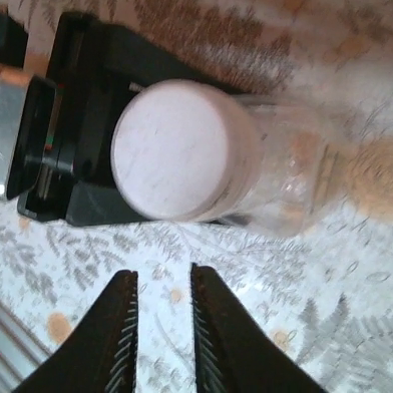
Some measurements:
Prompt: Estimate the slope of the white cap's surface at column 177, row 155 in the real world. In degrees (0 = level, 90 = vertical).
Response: 4 degrees.

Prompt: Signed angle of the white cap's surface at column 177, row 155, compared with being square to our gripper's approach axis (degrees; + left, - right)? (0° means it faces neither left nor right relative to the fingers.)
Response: 32

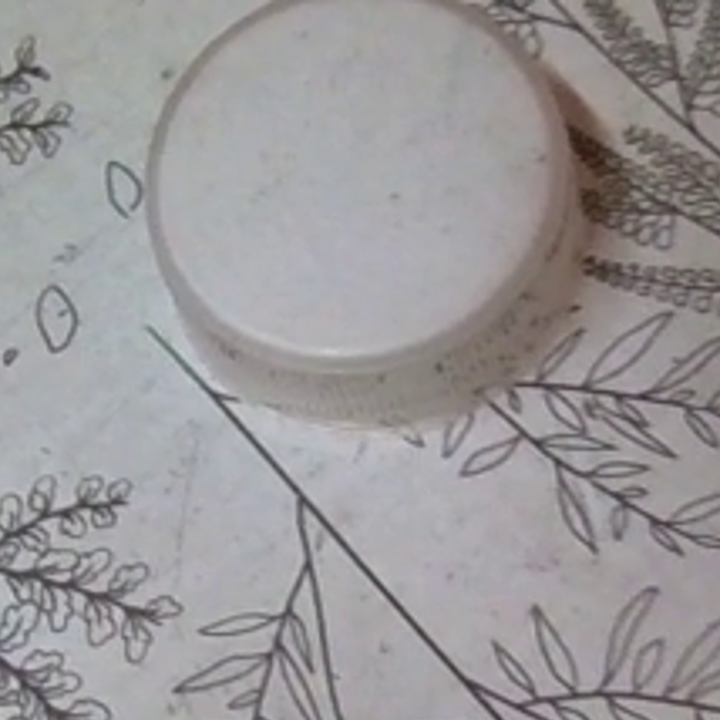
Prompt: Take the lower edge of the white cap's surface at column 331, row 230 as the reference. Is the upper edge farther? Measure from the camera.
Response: Yes.

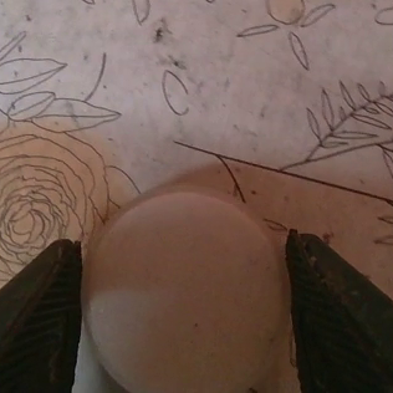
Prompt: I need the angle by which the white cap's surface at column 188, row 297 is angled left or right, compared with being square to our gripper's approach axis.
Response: 1 degree right.

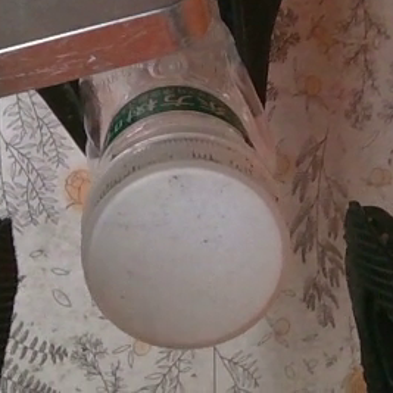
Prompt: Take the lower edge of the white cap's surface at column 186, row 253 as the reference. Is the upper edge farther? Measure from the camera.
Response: No.

